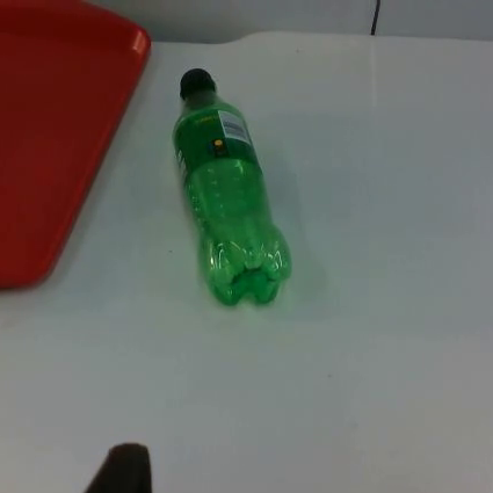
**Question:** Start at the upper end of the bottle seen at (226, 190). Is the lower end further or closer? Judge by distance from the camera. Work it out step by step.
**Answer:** Ends: lower (259, 304); upper (192, 69)
Axis, upper to lower (right, down, forward): x=0.23, y=0.78, z=-0.58
Result: Closer

